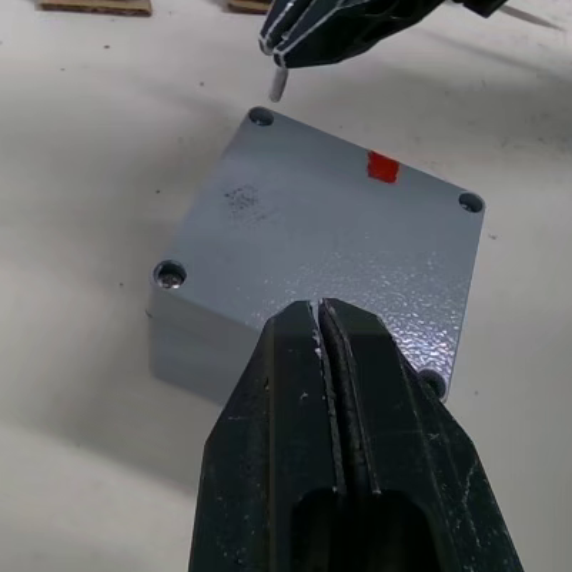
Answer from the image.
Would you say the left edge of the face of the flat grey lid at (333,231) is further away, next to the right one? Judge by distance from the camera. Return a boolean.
false
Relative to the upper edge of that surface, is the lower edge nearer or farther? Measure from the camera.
nearer
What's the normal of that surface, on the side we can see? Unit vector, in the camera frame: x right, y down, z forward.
(0.23, -0.51, -0.83)
